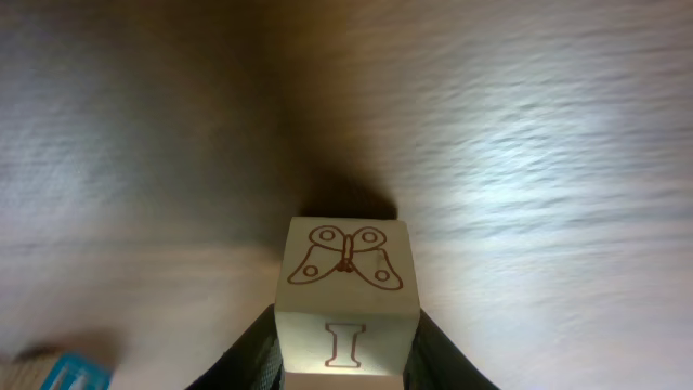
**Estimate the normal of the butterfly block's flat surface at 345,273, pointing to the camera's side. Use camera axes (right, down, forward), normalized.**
(0.03, -0.77, -0.63)

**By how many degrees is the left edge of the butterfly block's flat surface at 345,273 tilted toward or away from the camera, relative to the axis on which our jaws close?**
toward by 2°

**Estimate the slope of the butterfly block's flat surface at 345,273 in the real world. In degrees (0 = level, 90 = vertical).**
89°

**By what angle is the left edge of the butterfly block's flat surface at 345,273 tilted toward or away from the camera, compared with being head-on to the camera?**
toward by 2°

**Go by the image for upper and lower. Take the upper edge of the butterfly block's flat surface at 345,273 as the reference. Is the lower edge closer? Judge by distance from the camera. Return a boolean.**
true

